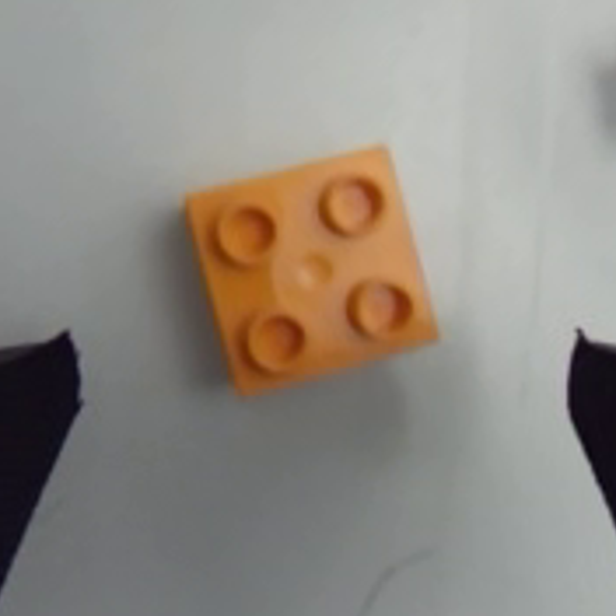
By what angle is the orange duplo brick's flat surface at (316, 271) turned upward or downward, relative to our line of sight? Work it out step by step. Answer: Normal (right, down, forward): (0.11, 0.08, -0.99)
Result: 2 degrees down
